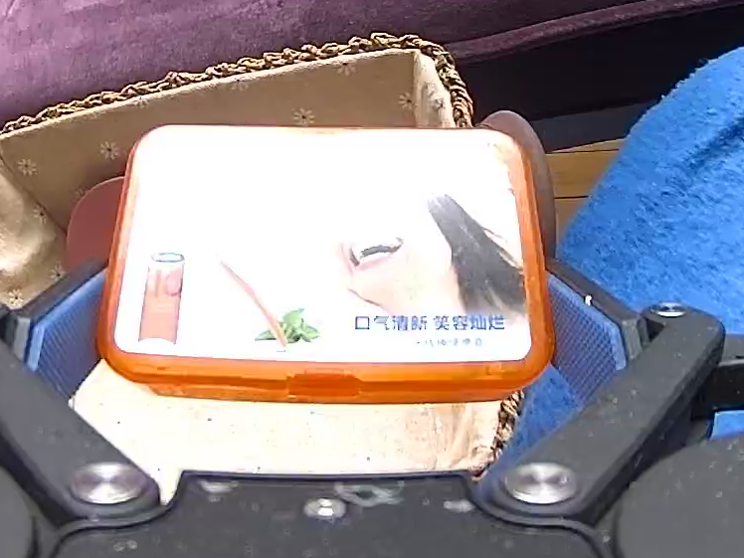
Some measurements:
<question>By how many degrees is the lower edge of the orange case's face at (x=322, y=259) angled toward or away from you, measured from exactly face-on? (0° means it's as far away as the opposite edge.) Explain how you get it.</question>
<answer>Normal (right, down, forward): x=0.03, y=-0.33, z=-0.94
Result: 21° toward.</answer>
